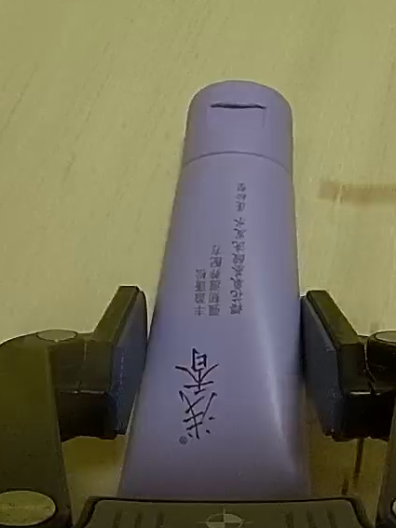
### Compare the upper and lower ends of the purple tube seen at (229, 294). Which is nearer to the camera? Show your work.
Ends: lower (211, 506); upper (246, 81)
Axis, upper to lower (right, down, forward): [-0.10, 0.81, -0.58]
Result: lower

